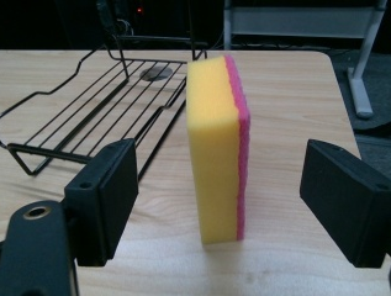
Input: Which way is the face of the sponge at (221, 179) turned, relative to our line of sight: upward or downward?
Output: Downward.
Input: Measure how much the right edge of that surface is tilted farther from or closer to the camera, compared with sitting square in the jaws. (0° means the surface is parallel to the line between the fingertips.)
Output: 1° farther from the camera.
